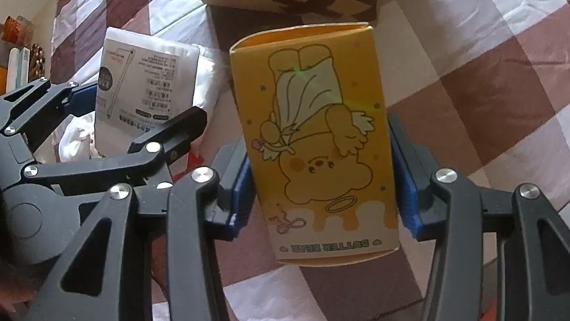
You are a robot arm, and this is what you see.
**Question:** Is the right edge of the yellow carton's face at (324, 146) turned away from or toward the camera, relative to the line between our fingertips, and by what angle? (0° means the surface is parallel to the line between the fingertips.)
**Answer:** toward the camera by 2 degrees

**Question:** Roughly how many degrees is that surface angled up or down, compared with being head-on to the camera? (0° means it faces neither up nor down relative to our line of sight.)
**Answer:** down by 17 degrees

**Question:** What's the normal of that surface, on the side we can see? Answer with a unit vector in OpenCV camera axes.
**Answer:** (-0.17, 0.33, -0.93)

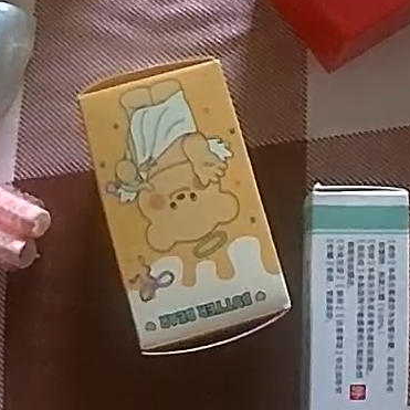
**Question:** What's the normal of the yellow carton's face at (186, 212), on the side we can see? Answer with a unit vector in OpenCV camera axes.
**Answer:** (-0.02, -0.14, -0.99)

